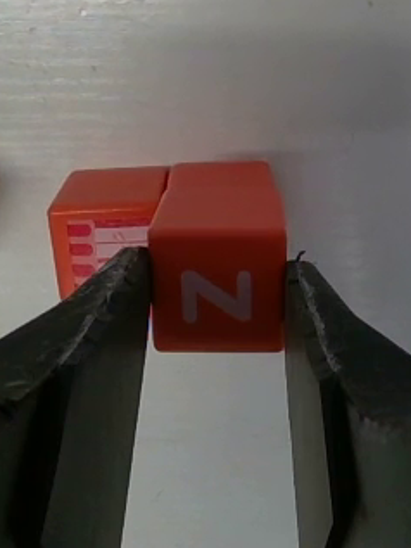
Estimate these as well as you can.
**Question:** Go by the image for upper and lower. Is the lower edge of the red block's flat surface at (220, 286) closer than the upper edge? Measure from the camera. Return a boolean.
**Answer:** false

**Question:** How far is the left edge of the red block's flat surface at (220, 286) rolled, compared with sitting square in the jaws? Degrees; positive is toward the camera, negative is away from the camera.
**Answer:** 5

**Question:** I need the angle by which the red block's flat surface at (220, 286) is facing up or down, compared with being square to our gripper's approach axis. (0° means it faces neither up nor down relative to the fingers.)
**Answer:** 34 degrees up

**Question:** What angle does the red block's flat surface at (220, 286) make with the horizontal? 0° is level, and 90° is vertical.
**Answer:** 4 degrees

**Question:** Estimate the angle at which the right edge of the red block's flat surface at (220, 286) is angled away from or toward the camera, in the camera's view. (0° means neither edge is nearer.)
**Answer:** 3 degrees away

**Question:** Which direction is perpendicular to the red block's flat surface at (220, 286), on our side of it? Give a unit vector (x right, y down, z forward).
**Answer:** [0.02, 0.40, -0.92]

